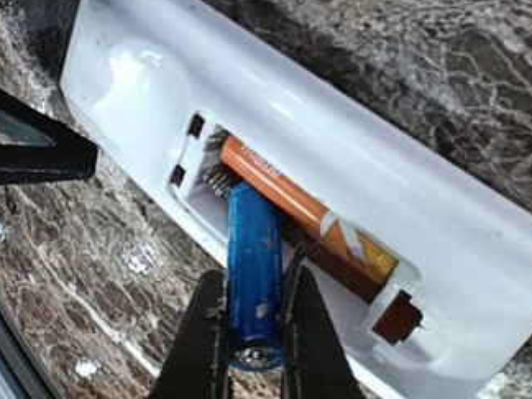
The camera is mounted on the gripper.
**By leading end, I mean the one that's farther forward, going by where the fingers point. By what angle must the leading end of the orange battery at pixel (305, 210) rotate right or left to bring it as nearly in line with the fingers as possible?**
Turn it right by 48 degrees

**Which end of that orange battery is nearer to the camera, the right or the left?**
The right end

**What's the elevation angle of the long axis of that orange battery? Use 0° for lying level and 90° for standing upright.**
3 degrees

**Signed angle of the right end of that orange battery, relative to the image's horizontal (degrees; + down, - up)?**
38

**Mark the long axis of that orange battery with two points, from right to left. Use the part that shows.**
(389, 275) and (223, 143)

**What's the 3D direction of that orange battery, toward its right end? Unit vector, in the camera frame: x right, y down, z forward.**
(0.73, 0.62, -0.28)

